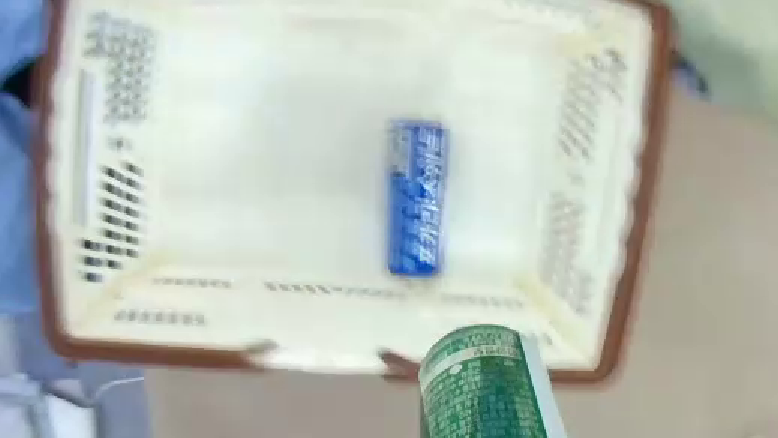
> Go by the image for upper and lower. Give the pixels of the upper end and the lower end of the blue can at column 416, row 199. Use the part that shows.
column 421, row 121 and column 413, row 276
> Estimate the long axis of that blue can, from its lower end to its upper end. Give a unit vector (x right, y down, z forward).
(0.03, -0.98, -0.22)
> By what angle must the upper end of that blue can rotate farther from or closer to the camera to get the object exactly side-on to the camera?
turn it 11 degrees farther from the camera
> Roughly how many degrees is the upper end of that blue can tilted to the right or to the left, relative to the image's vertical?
3 degrees to the right
